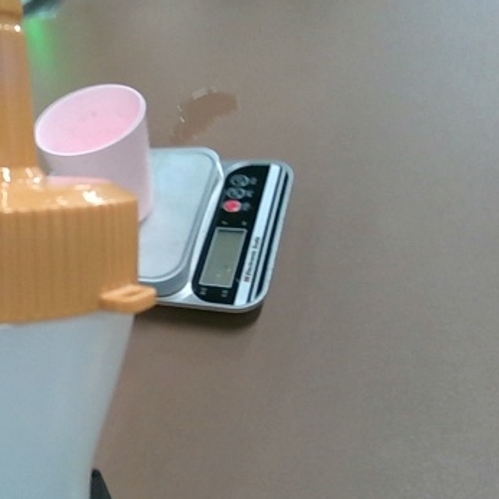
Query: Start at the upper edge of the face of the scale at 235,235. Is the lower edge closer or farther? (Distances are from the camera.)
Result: closer
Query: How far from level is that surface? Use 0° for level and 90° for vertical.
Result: 2 degrees
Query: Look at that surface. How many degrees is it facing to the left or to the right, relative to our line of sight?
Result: left by 5 degrees
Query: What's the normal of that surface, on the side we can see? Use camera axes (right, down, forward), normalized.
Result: x=-0.04, y=-0.67, z=-0.74
